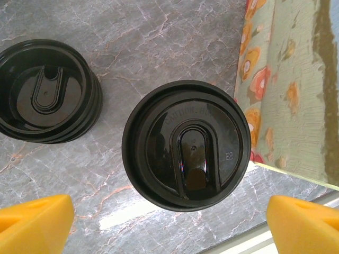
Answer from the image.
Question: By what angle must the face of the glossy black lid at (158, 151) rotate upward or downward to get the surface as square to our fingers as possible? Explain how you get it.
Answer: Normal (right, down, forward): x=0.18, y=0.00, z=-0.98
Fingers: x=0.00, y=-0.43, z=0.90
Result: turn it downward by 25°

